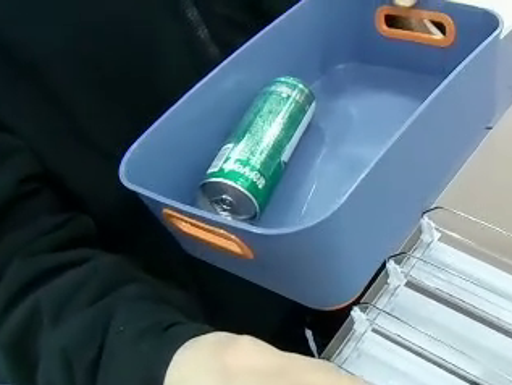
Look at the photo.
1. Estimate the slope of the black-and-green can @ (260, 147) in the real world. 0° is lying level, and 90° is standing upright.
2 deg
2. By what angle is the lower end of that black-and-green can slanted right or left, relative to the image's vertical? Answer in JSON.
{"direction": "left", "degrees": 29}
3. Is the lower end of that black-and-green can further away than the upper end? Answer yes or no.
No
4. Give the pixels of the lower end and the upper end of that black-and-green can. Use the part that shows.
(225, 216) and (299, 80)
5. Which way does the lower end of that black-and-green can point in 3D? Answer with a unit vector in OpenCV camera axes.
(-0.36, 0.74, -0.57)
